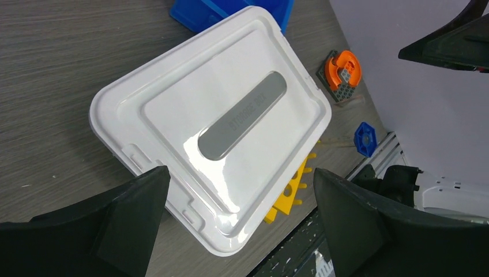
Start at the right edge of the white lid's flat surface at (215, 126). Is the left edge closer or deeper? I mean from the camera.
closer

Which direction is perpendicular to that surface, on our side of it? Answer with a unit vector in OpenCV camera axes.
[0.55, -0.20, -0.81]

